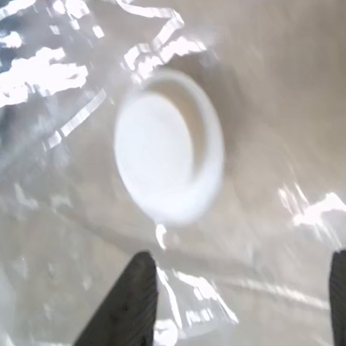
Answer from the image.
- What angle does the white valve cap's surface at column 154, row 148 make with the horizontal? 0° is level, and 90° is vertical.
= 5 degrees
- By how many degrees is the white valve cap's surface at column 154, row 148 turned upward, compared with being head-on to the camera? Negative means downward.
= -19
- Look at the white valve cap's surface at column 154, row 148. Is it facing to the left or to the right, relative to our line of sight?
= to the left
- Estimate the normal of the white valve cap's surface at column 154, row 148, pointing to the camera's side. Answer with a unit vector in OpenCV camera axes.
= (-0.54, 0.32, -0.78)
